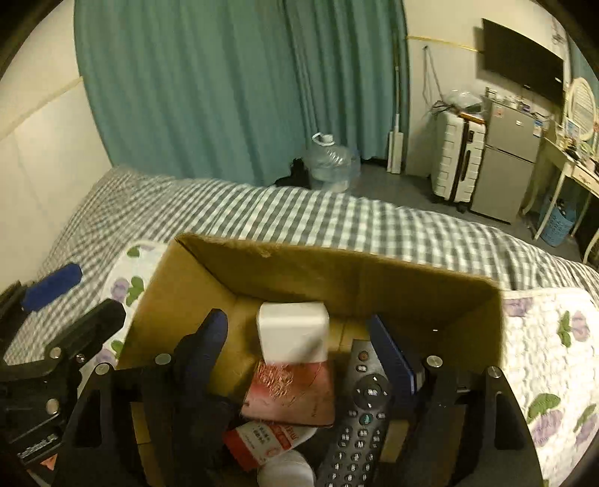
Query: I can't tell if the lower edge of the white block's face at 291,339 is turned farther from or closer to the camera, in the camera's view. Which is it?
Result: farther from the camera
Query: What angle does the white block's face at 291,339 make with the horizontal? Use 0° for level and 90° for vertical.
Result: 56 deg
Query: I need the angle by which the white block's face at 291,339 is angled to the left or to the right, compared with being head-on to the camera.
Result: to the left by 5 deg
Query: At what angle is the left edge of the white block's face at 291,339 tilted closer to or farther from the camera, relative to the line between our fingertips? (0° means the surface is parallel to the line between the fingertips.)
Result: farther from the camera by 3 deg
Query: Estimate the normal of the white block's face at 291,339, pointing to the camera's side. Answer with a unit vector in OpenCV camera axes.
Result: x=-0.04, y=0.20, z=-0.98
